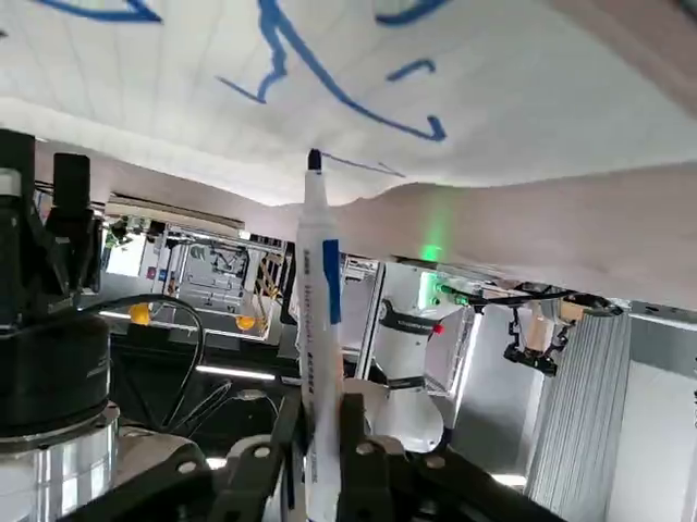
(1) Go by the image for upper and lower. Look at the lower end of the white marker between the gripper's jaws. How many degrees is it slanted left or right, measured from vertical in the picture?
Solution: 2° right.
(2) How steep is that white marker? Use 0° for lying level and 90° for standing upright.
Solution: 75°.
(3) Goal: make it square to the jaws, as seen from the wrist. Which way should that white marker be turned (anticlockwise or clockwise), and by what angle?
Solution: Turn it 1° clockwise.
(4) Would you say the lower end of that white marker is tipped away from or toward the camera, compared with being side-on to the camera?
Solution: Away from the camera.
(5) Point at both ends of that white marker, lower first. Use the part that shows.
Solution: (327,521) and (312,149)
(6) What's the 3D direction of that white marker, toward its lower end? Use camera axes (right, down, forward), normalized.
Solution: [0.03, 0.99, 0.15]
